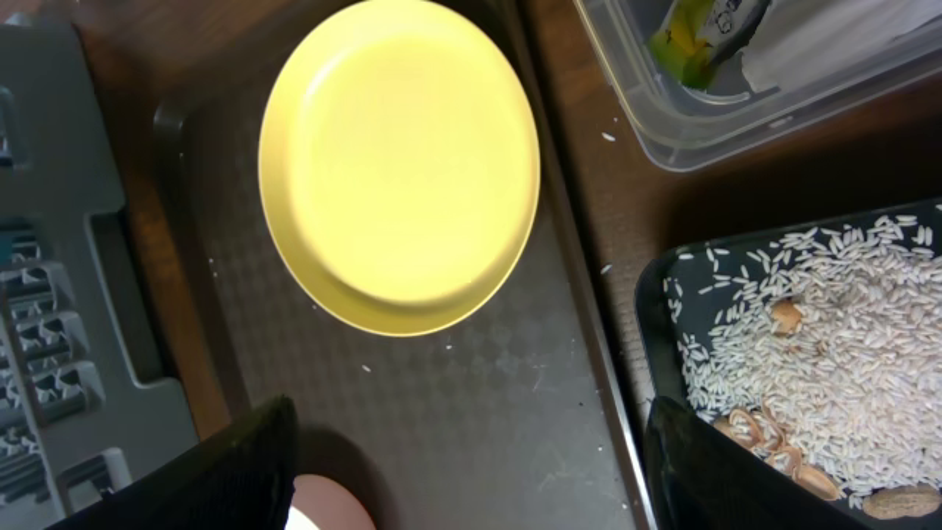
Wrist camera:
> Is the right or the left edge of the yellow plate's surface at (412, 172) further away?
Left
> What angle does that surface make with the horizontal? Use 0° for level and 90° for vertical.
1°
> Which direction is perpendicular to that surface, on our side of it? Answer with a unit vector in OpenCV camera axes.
x=-0.41, y=0.17, z=-0.90
